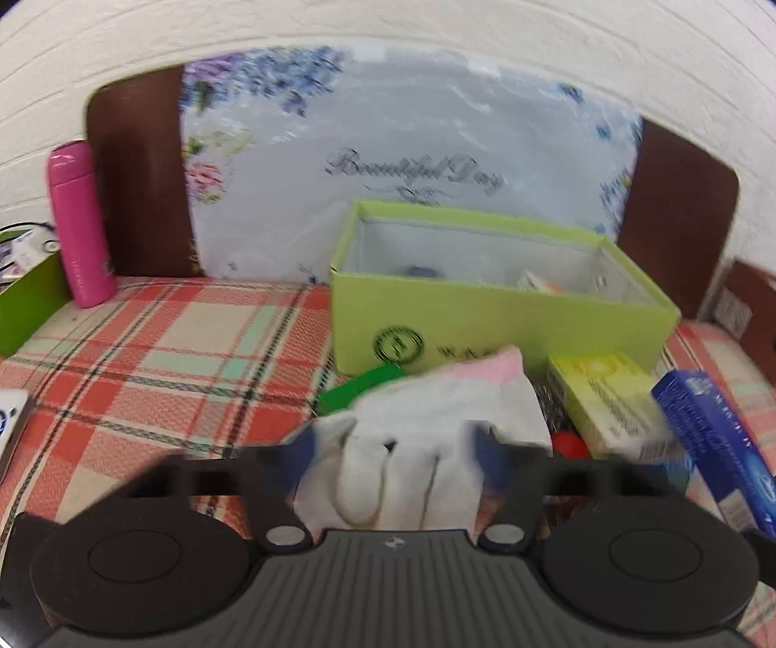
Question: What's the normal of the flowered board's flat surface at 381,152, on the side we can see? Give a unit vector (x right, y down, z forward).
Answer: (-0.01, 0.55, -0.83)

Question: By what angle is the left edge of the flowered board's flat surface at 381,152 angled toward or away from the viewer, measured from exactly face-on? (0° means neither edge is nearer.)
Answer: Away by 1 degree

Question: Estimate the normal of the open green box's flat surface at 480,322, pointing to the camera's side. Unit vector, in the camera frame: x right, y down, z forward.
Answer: (-0.04, 0.60, -0.80)

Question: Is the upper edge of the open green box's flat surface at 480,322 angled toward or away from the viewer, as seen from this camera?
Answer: Toward

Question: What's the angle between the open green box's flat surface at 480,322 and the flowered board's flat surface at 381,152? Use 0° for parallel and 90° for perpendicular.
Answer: 4 degrees

